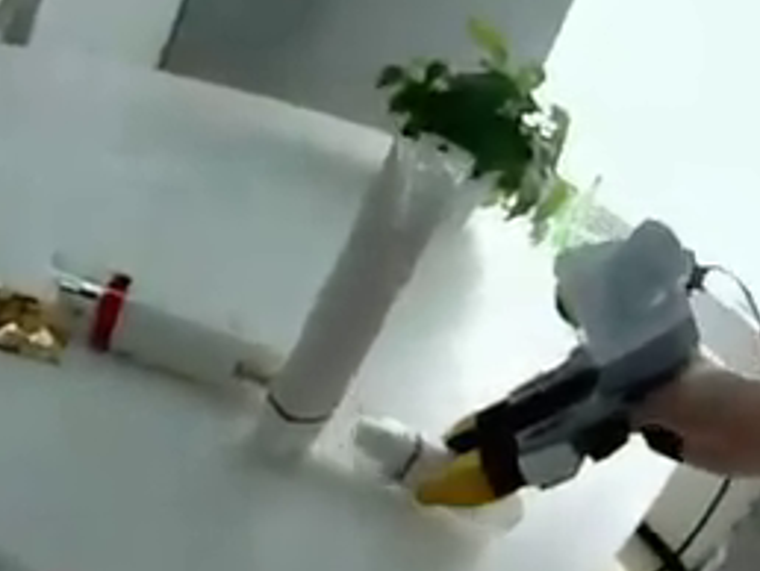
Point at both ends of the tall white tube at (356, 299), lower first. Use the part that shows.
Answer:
(269, 457) and (436, 138)
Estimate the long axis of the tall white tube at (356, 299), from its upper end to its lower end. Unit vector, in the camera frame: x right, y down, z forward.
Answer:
[-0.45, 0.84, 0.30]
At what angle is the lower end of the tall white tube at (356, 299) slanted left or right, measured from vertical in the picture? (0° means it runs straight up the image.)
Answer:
28° left
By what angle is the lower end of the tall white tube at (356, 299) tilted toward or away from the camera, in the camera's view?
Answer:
21° away
